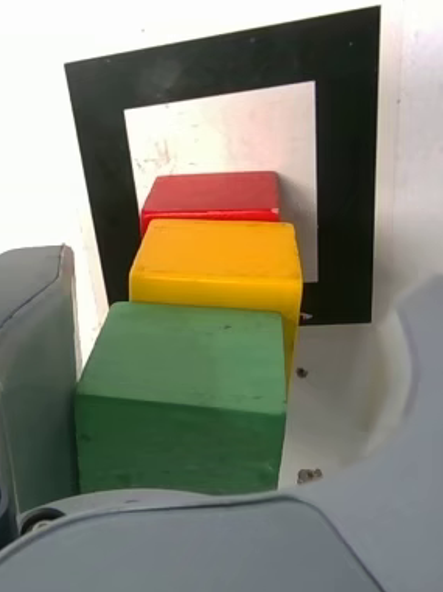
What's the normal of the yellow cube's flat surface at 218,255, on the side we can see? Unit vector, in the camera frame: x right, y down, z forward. [0.01, -0.88, -0.48]
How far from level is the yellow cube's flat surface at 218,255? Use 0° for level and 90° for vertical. 89 degrees.
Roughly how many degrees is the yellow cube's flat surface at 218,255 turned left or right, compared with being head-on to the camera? Left by 1 degree.
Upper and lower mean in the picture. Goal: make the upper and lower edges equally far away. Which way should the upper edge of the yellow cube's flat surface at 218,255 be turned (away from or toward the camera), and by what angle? Turn it toward the camera by 65 degrees.
